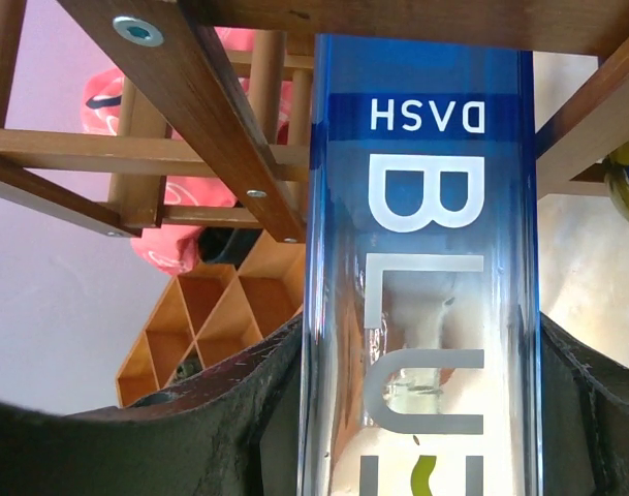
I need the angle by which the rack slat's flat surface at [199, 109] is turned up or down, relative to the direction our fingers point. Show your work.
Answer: Normal (right, down, forward): x=0.05, y=0.99, z=-0.16
Fingers: x=0.17, y=-0.76, z=0.63
Result: 32° down
